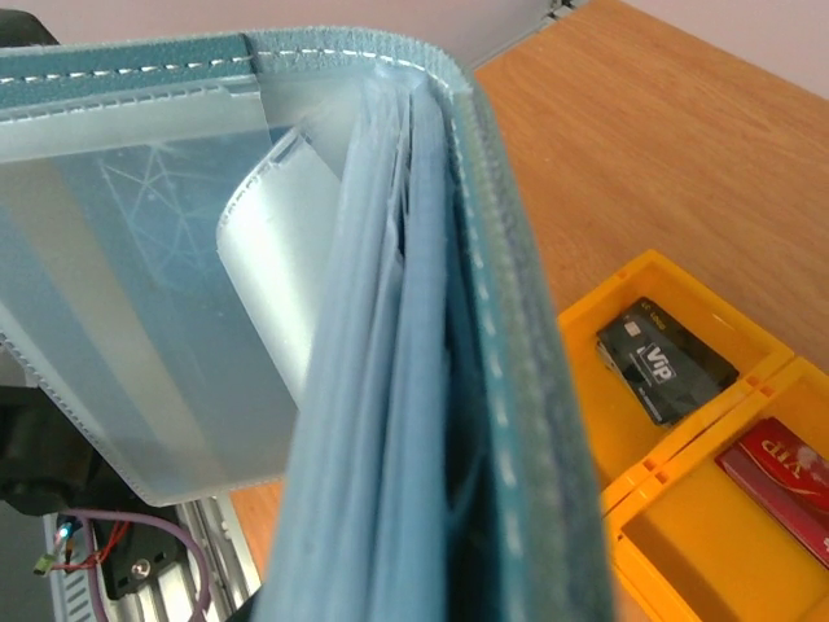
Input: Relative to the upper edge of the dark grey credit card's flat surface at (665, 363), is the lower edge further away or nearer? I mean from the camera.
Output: nearer
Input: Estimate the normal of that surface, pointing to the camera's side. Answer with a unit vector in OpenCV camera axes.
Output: [-0.21, -0.46, -0.86]
